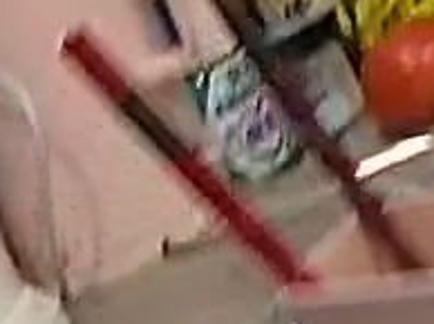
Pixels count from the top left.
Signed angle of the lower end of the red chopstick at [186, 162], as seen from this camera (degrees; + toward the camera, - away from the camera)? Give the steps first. Ends: lower [309, 289]; upper [67, 33]
Axis, upper to lower (right, down, forward): (0.70, 0.70, 0.11)
Result: -5
